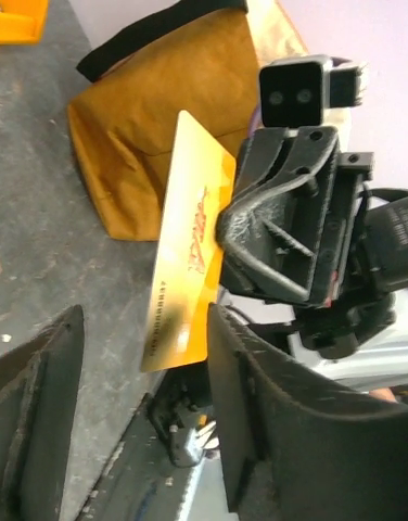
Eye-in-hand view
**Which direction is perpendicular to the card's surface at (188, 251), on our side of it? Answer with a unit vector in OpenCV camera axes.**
(0.89, 0.09, -0.45)

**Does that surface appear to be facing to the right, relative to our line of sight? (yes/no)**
Yes.

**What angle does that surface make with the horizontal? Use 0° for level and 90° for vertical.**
26 degrees.

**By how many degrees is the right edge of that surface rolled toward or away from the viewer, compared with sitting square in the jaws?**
55 degrees away from the viewer.

